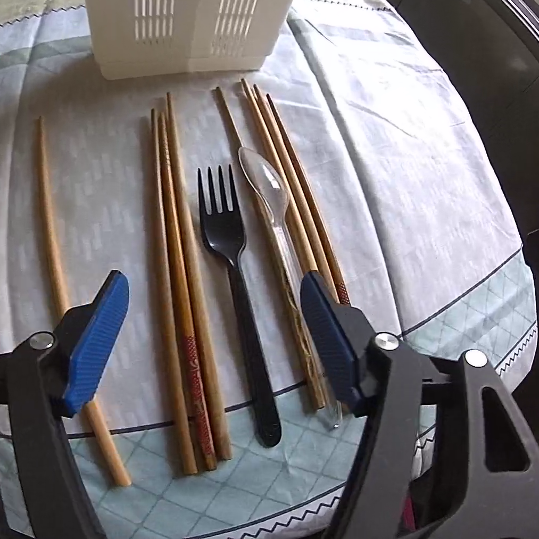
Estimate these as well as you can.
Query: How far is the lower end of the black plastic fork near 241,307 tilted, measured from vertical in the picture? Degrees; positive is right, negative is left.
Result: 13
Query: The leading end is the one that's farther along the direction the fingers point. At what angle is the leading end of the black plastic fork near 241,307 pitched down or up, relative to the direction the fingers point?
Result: 54 degrees up.
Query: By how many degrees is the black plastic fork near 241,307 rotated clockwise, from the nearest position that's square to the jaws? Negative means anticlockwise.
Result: -15
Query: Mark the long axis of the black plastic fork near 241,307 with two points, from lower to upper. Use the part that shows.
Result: 274,446 and 208,166
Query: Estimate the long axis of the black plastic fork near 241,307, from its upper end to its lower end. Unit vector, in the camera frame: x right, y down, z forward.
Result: [0.25, 0.96, -0.10]
